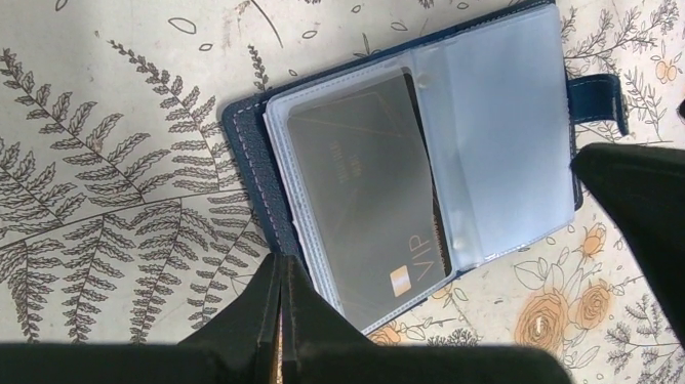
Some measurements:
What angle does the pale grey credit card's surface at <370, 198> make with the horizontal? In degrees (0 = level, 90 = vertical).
2 deg.
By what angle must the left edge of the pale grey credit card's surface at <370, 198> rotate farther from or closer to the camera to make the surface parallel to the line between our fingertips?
Turn it farther from the camera by 23 deg.
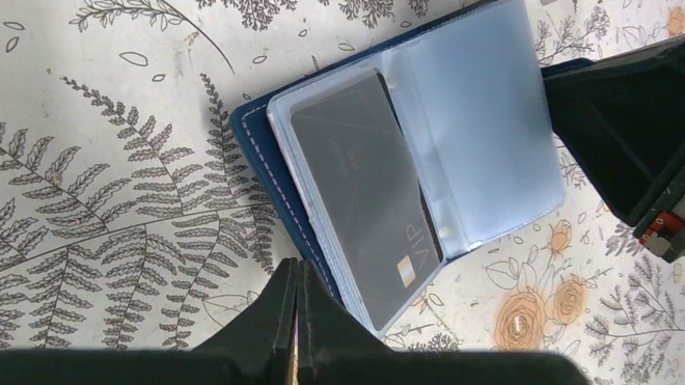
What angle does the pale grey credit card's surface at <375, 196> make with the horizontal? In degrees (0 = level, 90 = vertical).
10 deg.
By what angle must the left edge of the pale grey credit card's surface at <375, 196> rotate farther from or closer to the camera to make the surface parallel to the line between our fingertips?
Turn it farther from the camera by 36 deg.
